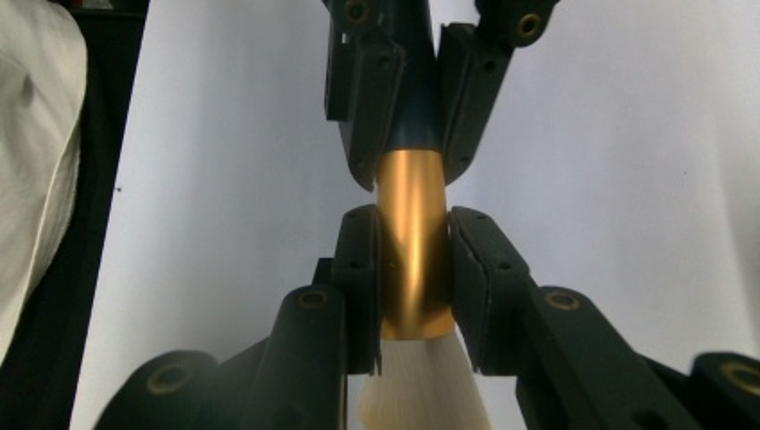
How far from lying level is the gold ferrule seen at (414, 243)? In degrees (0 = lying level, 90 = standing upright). 5 deg
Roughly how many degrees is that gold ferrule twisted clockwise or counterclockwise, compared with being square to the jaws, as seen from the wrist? 4 deg counterclockwise
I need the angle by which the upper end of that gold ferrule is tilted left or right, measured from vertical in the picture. 3 deg left
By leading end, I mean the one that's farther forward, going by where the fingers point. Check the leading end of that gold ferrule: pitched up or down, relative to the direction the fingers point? up
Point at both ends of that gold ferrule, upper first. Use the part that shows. (408, 150) and (420, 339)
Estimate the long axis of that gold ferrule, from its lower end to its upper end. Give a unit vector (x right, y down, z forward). [-0.05, -0.99, 0.10]
